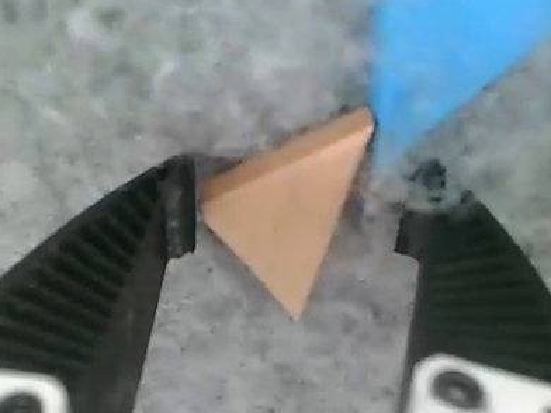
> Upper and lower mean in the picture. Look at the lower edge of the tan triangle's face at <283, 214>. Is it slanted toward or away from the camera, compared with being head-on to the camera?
away
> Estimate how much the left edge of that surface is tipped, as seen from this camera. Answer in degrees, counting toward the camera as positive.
-5
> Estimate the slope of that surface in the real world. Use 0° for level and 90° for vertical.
4 degrees
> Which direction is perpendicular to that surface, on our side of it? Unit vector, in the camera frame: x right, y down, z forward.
[-0.08, 0.60, -0.79]
